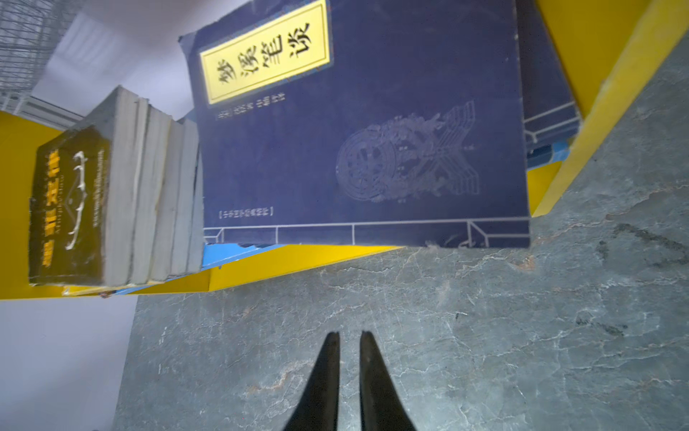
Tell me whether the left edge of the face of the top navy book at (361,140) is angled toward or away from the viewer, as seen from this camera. away
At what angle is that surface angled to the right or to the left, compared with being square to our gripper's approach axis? left by 30°
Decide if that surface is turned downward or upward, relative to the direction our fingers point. up
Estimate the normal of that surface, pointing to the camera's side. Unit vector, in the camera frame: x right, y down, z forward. x=-0.47, y=0.04, z=-0.88
